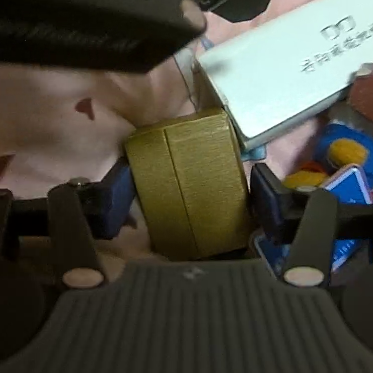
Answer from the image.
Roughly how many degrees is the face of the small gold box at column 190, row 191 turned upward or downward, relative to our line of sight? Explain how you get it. Normal (right, down, forward): x=0.03, y=0.12, z=-0.99
Result: 7° down
